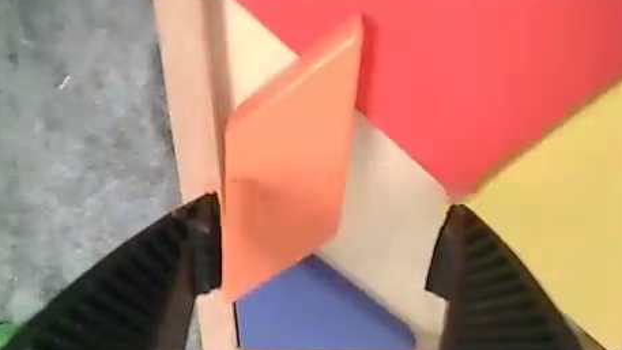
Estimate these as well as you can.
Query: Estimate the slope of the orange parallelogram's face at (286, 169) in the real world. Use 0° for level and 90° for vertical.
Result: 1°
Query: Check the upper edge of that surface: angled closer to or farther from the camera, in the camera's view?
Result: closer
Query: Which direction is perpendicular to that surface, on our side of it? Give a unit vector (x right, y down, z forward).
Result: (0.02, 0.53, -0.85)
